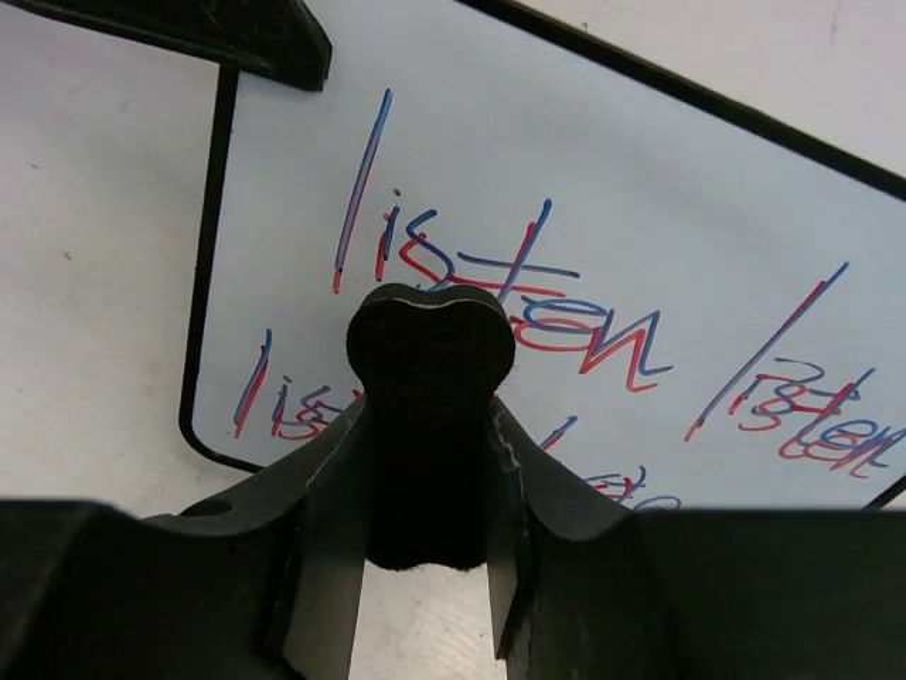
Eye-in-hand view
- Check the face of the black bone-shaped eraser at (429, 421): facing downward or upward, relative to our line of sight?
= down
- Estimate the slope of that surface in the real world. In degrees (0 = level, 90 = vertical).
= 21 deg
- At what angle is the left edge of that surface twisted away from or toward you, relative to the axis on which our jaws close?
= 1 deg toward
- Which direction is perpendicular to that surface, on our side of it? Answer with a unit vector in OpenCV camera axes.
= x=0.02, y=0.22, z=-0.97
